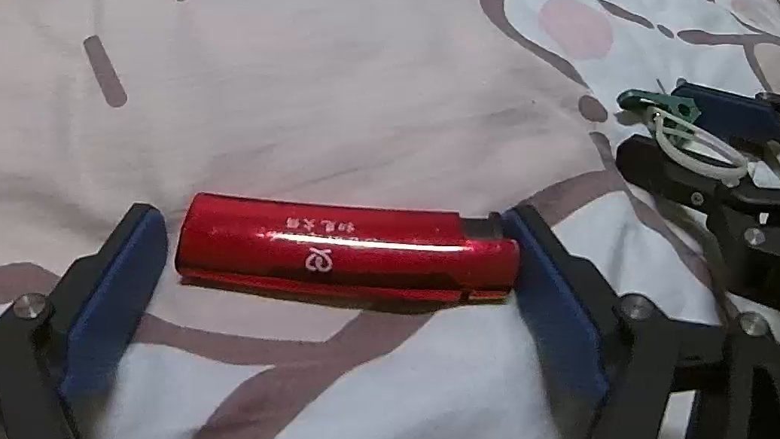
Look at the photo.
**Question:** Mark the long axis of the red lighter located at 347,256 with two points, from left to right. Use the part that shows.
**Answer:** 178,232 and 519,265

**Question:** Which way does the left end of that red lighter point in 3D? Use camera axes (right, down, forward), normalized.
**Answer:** x=-0.99, y=-0.09, z=-0.10

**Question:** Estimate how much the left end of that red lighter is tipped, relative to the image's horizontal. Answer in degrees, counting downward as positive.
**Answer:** -6

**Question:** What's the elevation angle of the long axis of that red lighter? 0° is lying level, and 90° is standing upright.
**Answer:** 4 degrees.

